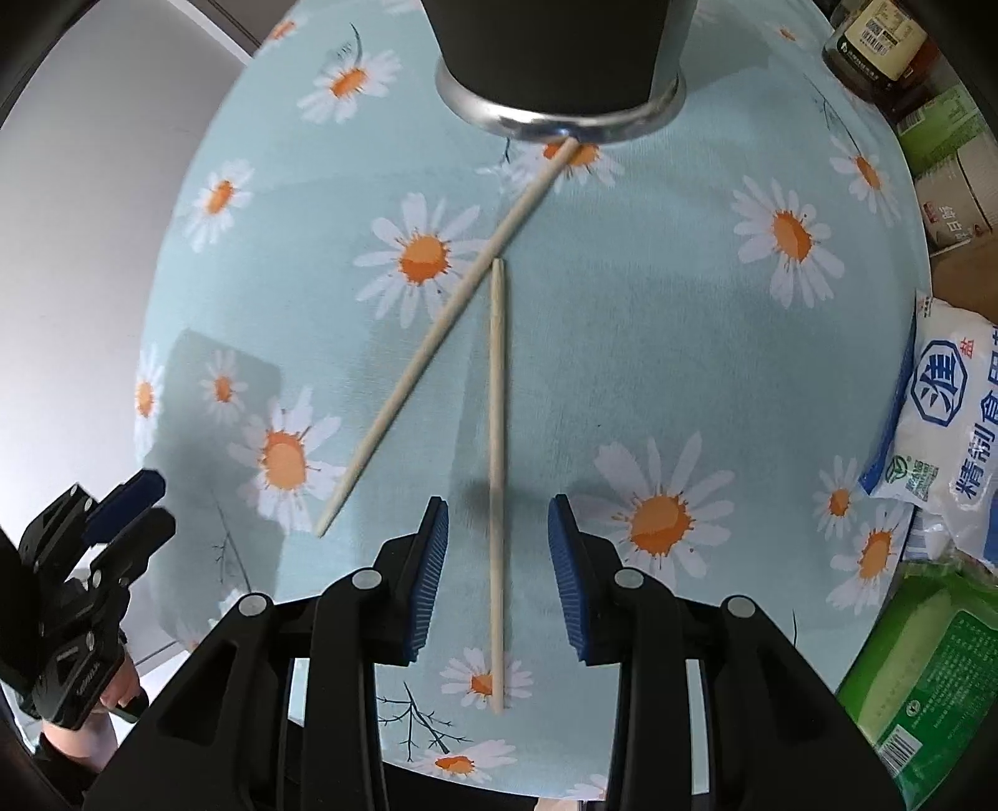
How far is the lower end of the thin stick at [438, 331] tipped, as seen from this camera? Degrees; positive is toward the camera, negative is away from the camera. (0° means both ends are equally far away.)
-2
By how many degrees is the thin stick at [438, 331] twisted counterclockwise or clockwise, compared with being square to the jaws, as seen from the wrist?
clockwise by 33 degrees
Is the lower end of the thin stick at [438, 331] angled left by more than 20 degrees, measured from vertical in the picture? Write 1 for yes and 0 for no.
1
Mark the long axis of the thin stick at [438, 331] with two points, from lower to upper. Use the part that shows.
[320, 537] and [576, 140]
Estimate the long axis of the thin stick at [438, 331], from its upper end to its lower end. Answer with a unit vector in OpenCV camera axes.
[-0.55, 0.83, 0.10]
